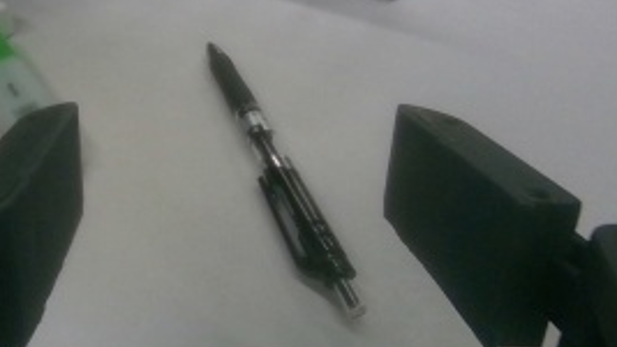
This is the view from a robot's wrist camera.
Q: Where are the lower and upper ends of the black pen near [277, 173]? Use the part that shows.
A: [354, 319] and [209, 43]
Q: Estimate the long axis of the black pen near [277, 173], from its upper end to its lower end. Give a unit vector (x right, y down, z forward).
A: (0.41, 0.72, -0.56)
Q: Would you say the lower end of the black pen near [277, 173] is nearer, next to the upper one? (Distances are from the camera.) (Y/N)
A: Y
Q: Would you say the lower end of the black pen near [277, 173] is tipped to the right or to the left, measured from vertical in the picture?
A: To the right
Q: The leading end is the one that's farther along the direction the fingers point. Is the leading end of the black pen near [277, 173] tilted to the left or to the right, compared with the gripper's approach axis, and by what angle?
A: To the left by 16 degrees
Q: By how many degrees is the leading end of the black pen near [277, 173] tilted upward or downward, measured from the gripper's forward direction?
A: Upward by 22 degrees
